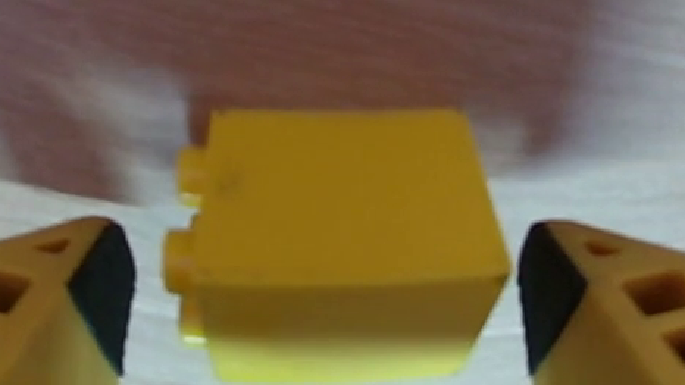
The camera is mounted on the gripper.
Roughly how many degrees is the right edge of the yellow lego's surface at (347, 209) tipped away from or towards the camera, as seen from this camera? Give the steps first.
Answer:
Normal (right, down, forward): [0.06, -0.66, -0.75]
Result: away from the camera by 5 deg
